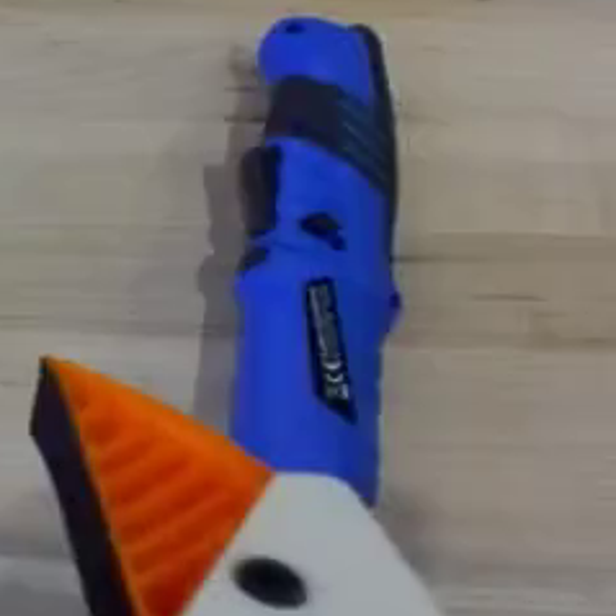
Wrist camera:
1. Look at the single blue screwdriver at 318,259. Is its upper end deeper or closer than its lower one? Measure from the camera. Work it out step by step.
Ends: upper 334,14; lower 303,496
Axis, lower to upper (right, down, forward): [0.06, -0.95, 0.32]
Result: deeper
